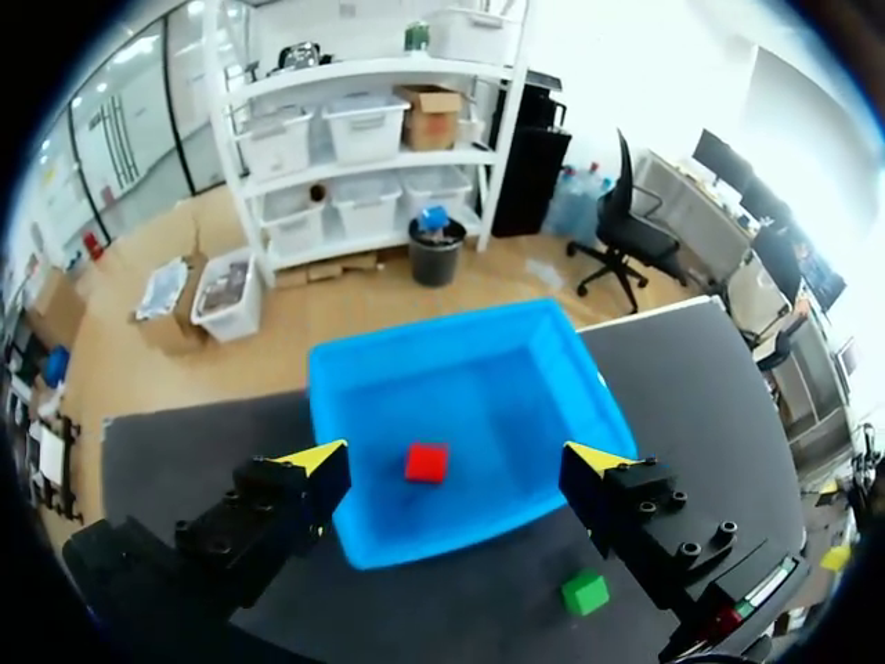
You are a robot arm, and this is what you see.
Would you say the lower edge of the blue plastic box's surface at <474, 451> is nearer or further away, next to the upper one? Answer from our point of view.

nearer

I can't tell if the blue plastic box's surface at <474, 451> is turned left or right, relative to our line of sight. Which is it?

right

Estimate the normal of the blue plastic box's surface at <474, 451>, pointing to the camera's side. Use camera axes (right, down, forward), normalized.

[0.09, -0.56, -0.82]

